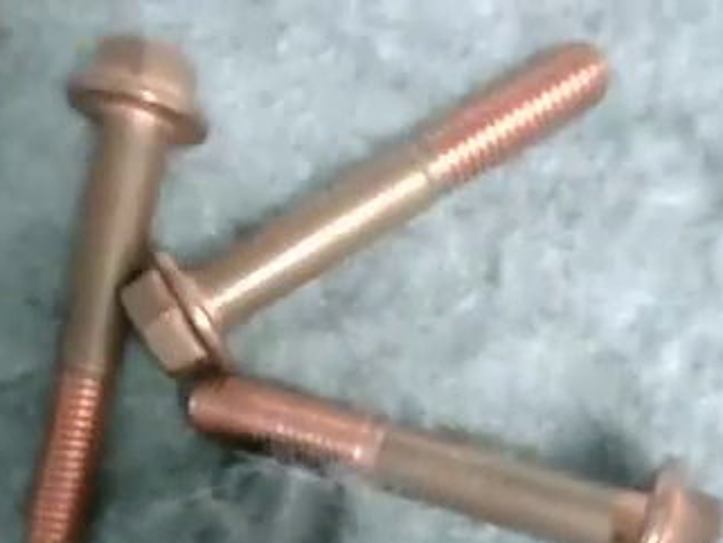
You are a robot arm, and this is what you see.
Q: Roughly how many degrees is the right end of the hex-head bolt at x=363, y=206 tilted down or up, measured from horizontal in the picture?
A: 32° up
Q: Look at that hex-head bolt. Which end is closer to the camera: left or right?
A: the left end
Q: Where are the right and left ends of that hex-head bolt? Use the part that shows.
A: x=603, y=56 and x=145, y=342
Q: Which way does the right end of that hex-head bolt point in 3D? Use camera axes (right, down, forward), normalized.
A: (0.84, -0.51, 0.17)
